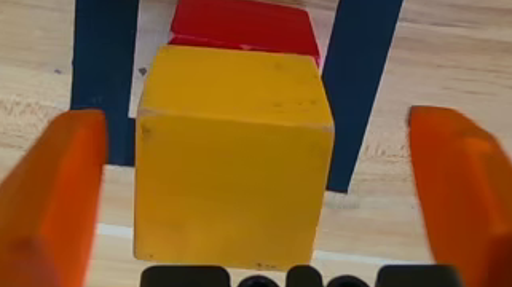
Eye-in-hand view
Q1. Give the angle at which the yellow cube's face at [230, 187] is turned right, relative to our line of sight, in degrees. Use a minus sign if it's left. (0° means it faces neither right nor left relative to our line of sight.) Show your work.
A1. Normal (right, down, forward): [0.01, 0.50, -0.87]
Result: -2

